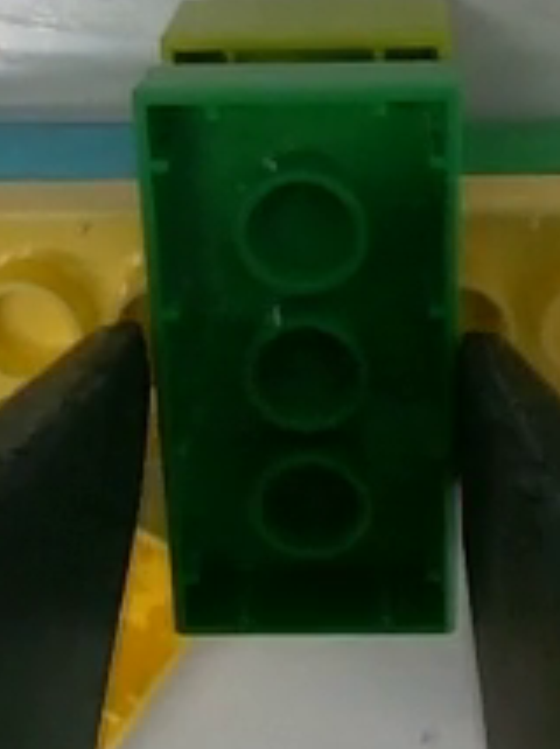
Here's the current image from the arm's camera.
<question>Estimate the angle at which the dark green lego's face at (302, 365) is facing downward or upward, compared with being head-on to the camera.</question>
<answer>26 degrees downward</answer>
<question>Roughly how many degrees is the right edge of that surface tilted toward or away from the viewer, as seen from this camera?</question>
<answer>3 degrees toward the viewer</answer>
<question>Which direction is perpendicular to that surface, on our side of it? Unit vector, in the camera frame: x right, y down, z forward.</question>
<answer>[-0.07, 0.44, -0.90]</answer>
